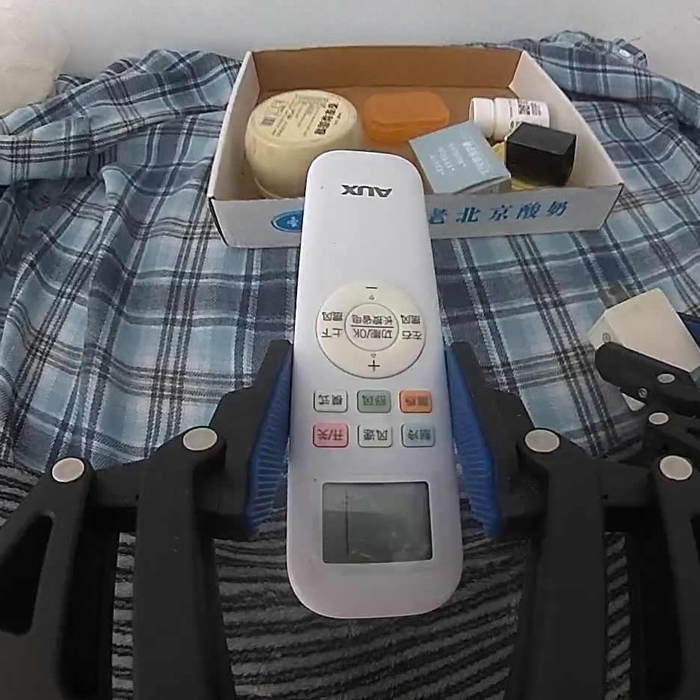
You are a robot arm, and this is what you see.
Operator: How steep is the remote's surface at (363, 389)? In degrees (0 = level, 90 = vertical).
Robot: 8°.
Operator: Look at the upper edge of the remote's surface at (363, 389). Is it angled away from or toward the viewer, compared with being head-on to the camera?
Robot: Away.
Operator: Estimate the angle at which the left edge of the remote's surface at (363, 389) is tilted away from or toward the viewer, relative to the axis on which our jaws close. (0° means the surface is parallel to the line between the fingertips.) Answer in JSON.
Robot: {"direction": "toward", "degrees": 2}
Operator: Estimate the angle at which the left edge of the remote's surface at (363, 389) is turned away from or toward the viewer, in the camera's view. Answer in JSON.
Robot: {"direction": "toward", "degrees": 2}
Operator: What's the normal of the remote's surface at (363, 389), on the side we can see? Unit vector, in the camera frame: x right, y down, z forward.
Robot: x=0.01, y=-0.37, z=-0.93
